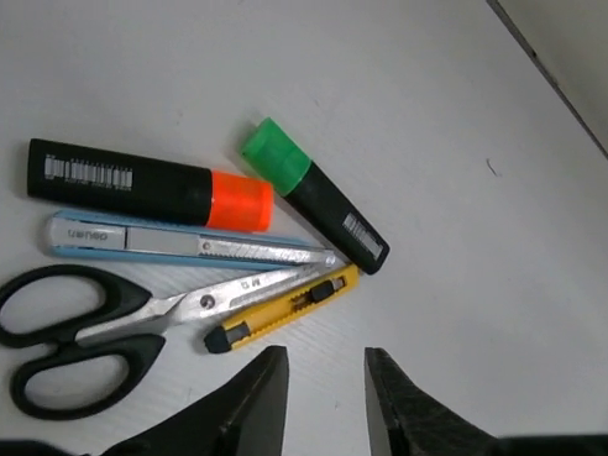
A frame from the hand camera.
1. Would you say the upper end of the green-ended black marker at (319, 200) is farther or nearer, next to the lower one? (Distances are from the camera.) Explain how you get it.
Ends: upper (252, 132); lower (382, 265)
Axis, lower to upper (right, down, forward): (-0.68, -0.64, -0.35)
Result: nearer
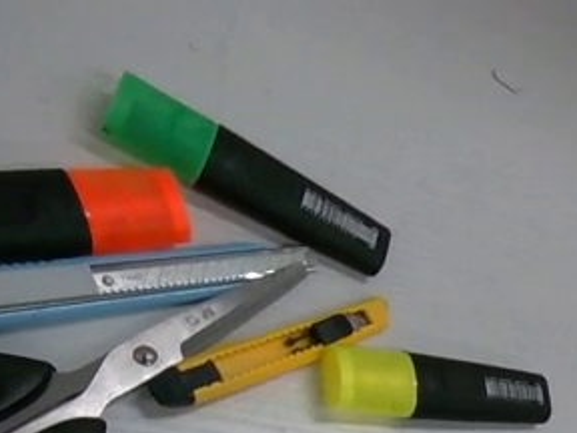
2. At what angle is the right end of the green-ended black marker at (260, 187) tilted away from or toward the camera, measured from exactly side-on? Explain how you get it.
Ends: right (386, 258); left (110, 103)
Axis, left to right (right, down, forward): (0.87, 0.45, 0.21)
Result: away by 10 degrees
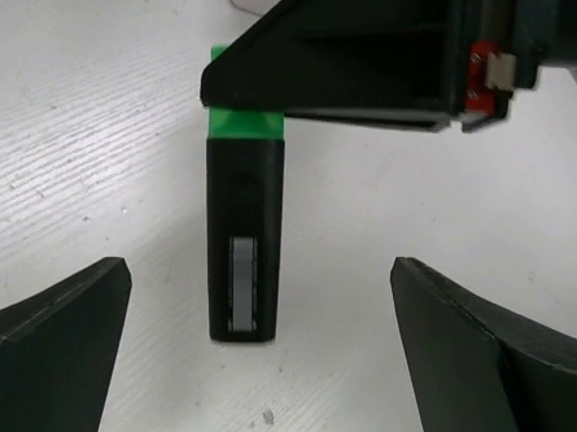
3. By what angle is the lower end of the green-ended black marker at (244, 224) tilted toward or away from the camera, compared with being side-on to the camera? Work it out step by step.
Ends: lower (240, 342); upper (247, 108)
Axis, upper to lower (right, down, forward): (-0.04, 0.99, 0.12)
Result: away by 8 degrees
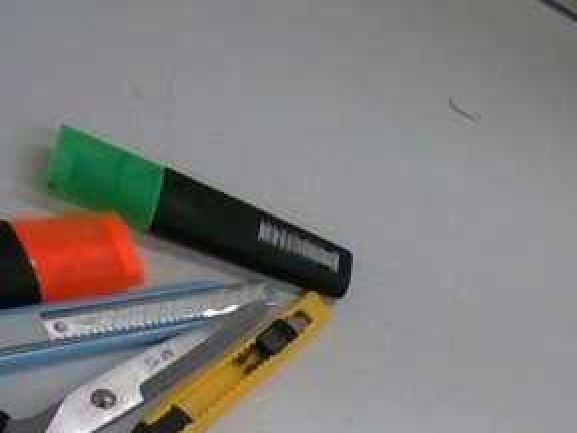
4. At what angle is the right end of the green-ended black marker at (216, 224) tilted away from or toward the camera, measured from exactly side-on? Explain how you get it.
Ends: right (350, 277); left (52, 158)
Axis, left to right (right, down, forward): (0.91, 0.35, 0.22)
Result: away by 9 degrees
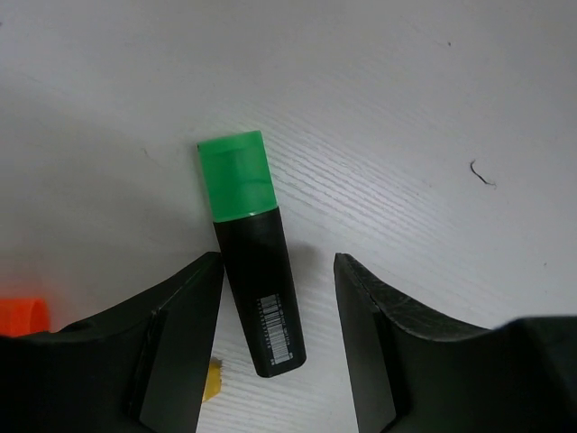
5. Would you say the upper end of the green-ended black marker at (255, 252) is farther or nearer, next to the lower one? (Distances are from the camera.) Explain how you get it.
Ends: upper (228, 136); lower (282, 373)
Axis, lower to upper (right, down, forward): (-0.20, -0.97, -0.16)
Result: nearer
